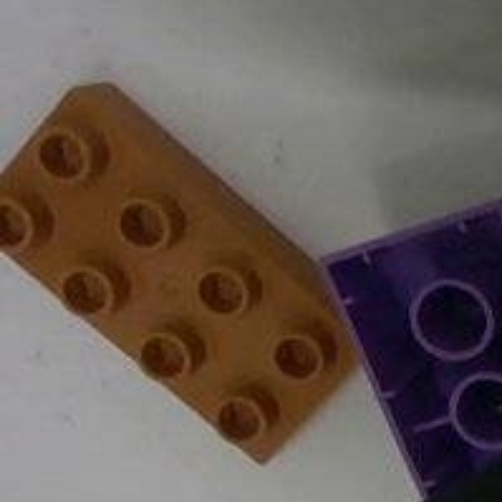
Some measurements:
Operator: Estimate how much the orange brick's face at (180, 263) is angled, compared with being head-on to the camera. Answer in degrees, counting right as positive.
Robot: -33
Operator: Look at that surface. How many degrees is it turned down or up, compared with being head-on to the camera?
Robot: down by 16 deg
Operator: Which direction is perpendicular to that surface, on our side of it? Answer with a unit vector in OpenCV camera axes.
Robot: x=-0.48, y=0.23, z=-0.85
